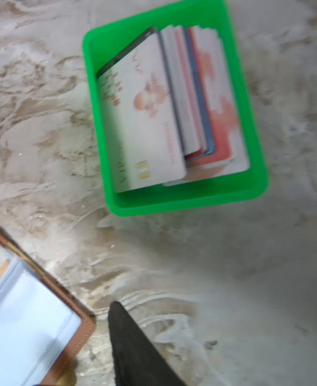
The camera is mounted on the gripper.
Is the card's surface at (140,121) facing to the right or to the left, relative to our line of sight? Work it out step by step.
Normal (right, down, forward): x=-0.41, y=0.02, z=-0.91
Result: left
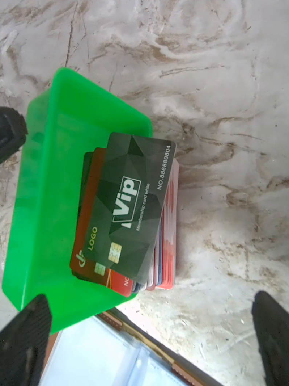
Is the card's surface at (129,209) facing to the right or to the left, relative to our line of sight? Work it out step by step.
Normal (right, down, forward): x=-0.35, y=-0.04, z=-0.94
Result: left
